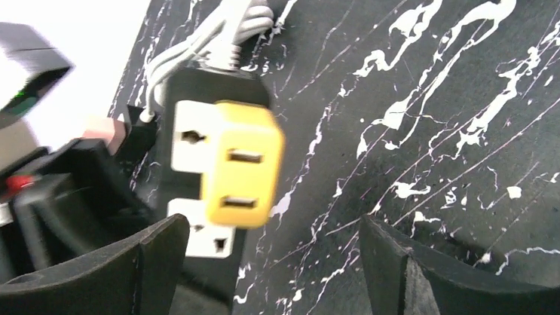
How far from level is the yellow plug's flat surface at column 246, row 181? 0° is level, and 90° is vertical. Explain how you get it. Normal (right, down, forward): [0.10, 0.30, -0.95]
Up: [-0.65, -0.17, -0.74]
Result: 54 degrees
